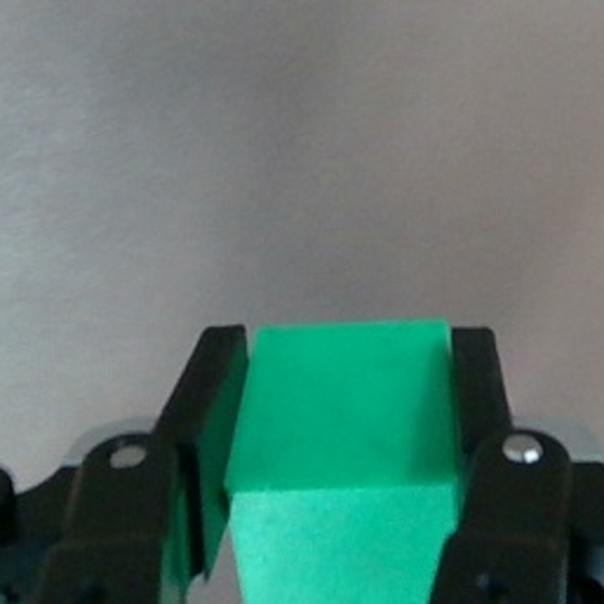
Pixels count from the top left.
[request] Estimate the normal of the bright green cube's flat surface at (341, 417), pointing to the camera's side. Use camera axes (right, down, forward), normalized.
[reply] x=-0.11, y=-0.74, z=-0.67
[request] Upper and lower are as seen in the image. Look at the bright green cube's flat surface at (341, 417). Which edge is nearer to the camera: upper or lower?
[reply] lower
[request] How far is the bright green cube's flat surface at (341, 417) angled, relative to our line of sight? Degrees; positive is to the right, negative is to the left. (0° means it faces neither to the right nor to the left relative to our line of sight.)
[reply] -7
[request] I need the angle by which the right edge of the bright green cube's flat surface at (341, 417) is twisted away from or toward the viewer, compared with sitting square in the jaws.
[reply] toward by 2°
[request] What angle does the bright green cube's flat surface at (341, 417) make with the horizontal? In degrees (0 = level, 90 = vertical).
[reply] 89°
